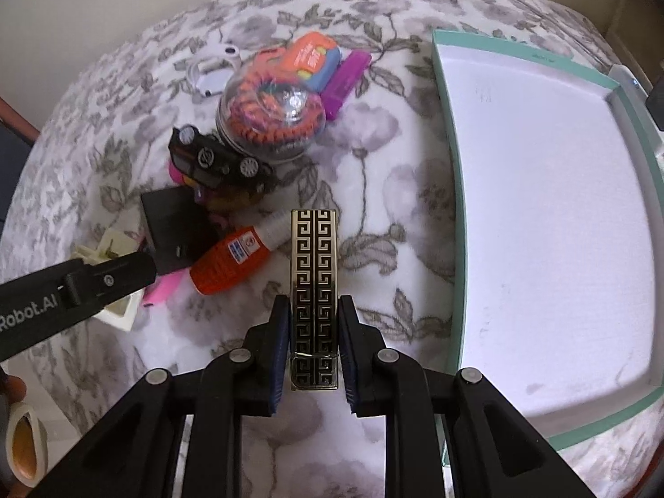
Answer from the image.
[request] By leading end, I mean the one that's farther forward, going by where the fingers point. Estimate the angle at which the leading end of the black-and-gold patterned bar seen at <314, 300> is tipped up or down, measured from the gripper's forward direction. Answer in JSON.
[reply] {"direction": "up", "degrees": 61}
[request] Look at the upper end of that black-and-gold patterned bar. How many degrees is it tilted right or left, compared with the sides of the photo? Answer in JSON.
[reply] {"direction": "none", "degrees": 0}
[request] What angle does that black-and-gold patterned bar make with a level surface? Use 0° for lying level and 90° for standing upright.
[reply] 3 degrees
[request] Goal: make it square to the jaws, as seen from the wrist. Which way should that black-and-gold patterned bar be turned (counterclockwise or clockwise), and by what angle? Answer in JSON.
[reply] {"turn": "none", "degrees": 0}
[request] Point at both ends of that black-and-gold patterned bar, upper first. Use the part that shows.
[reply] <314, 209> and <313, 390>
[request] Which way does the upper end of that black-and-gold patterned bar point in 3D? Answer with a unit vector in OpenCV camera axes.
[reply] x=-0.02, y=-0.98, z=0.19
